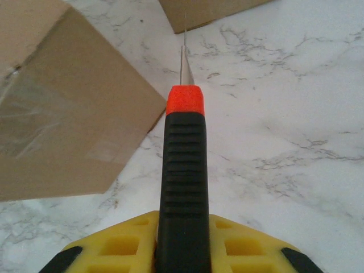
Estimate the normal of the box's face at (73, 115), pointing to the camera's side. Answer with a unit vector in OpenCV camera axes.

x=0.77, y=0.55, z=-0.31

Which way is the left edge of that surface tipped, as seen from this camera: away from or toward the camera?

toward the camera

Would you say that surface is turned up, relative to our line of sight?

no

